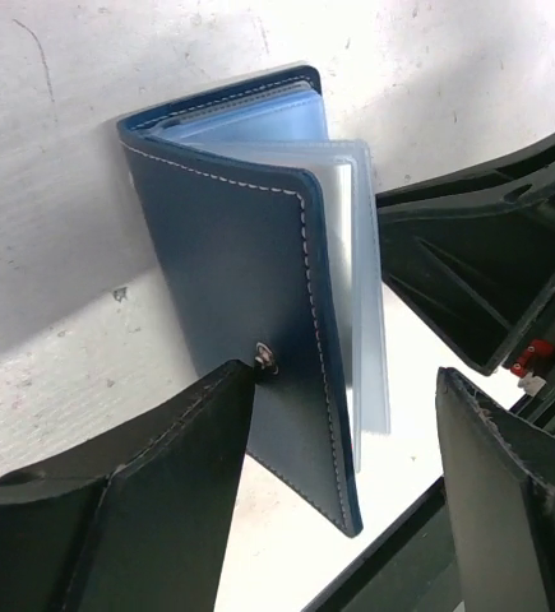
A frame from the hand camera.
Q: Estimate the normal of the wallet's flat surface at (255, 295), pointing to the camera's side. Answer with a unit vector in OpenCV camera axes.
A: [-0.80, 0.38, -0.46]
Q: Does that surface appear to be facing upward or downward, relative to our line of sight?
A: downward
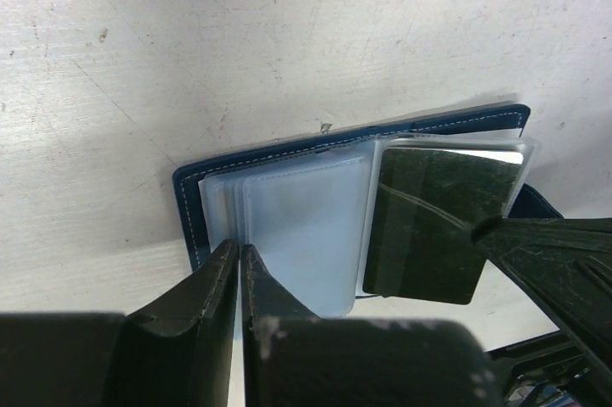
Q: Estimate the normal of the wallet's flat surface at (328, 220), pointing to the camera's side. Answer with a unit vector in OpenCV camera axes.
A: [0.43, 0.46, -0.77]
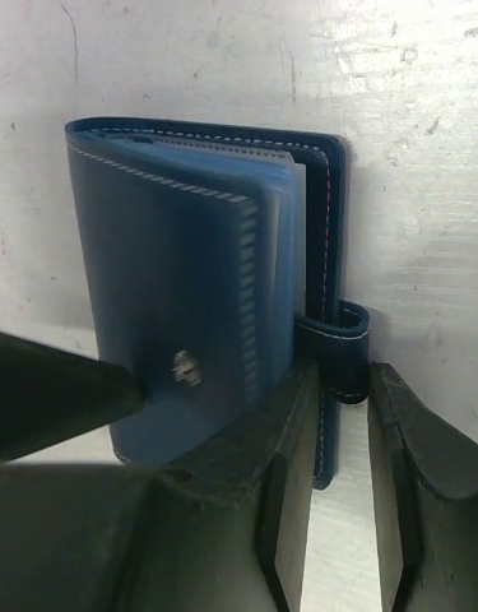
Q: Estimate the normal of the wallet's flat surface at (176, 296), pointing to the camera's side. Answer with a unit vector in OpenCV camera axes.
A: [-0.63, 0.36, -0.69]
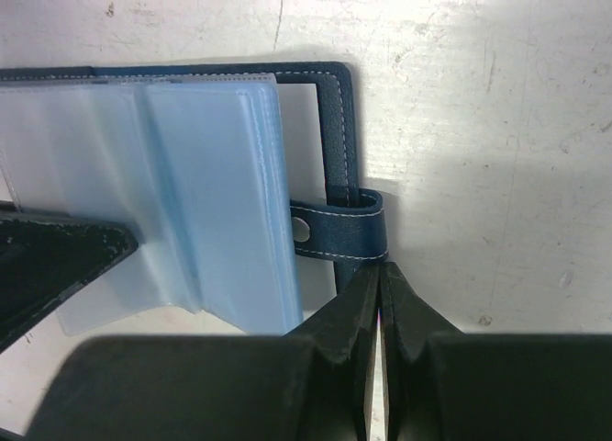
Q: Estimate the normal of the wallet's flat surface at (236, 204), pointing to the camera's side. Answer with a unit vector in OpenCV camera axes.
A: [-0.52, 0.36, -0.78]
